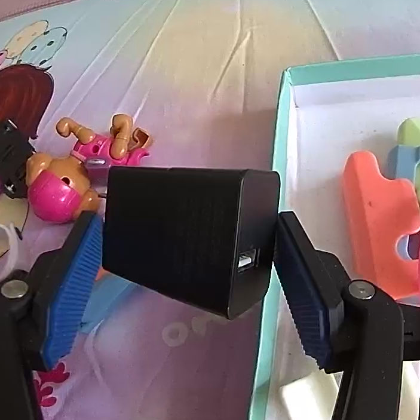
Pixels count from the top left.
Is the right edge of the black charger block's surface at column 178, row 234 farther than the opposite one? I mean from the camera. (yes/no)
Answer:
No.
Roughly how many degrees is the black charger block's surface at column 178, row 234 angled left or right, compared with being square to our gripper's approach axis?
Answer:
38 degrees left.
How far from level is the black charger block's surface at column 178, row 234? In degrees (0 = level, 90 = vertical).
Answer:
29 degrees.
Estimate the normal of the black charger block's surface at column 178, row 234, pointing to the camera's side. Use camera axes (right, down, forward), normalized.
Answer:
[-0.50, 0.02, -0.86]
